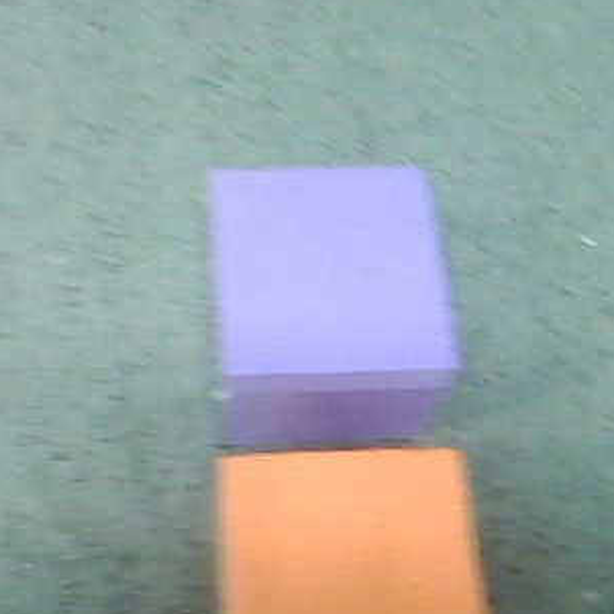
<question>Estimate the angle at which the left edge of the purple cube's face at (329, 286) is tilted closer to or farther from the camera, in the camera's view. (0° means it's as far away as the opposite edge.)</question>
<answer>6° closer to the camera</answer>
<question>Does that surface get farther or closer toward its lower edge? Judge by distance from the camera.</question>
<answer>closer</answer>
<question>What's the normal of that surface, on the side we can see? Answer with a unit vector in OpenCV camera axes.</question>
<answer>x=0.08, y=-0.41, z=-0.91</answer>
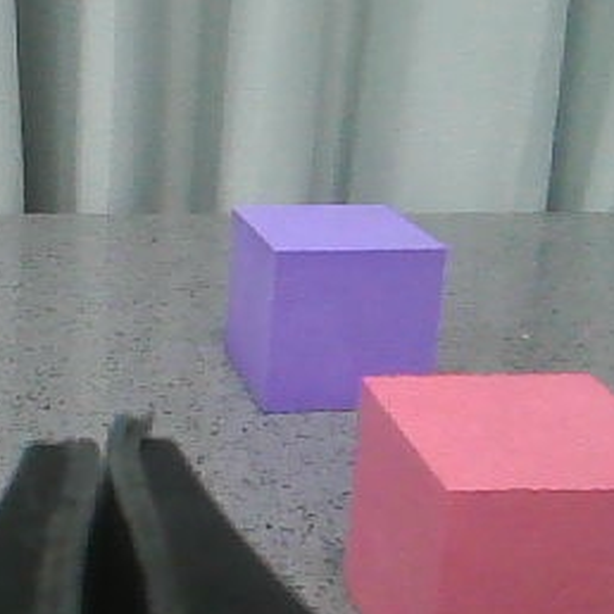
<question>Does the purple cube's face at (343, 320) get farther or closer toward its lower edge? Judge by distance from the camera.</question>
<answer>farther</answer>
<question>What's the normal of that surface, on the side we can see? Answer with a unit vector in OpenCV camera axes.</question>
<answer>x=0.29, y=0.32, z=-0.90</answer>
